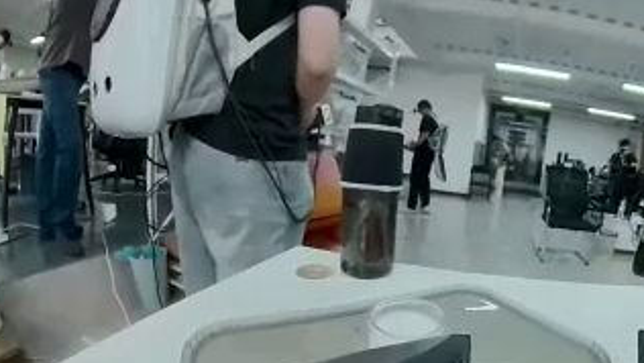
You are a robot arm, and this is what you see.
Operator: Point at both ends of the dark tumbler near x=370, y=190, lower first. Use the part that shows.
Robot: x=364, y=278 and x=383, y=104
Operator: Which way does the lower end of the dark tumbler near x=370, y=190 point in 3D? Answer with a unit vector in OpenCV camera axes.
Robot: x=-0.09, y=0.99, z=0.15
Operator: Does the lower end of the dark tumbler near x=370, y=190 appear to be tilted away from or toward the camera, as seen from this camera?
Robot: away
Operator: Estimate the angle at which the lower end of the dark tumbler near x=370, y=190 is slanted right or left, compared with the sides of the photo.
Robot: left by 6°
